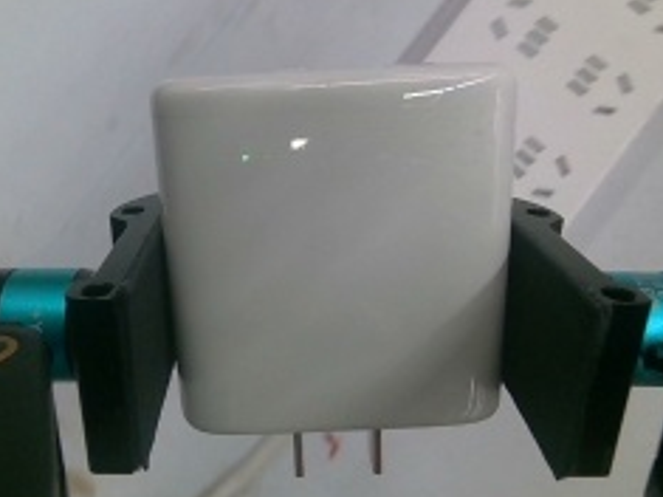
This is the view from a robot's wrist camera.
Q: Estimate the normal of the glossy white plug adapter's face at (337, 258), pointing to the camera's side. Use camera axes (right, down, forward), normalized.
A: (0.09, 0.29, -0.95)
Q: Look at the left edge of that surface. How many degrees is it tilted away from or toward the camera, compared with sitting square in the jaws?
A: 0 degrees
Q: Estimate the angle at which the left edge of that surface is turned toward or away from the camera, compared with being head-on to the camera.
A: 6 degrees toward the camera
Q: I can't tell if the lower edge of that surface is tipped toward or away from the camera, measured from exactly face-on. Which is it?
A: Away from the camera
